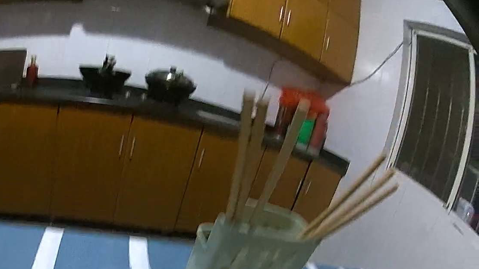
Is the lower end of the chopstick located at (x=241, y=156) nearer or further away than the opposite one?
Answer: Further away
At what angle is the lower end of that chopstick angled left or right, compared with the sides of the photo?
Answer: Left by 9°
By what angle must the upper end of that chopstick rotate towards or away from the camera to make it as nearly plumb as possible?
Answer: Turn it away from the camera by 27°
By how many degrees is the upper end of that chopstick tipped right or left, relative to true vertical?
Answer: Left by 9°
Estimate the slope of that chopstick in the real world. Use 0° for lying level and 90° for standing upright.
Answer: 62°
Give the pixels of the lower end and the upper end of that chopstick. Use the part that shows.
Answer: (x=229, y=219) and (x=249, y=92)
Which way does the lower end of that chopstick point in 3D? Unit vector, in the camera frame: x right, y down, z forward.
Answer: x=-0.14, y=0.85, z=0.51
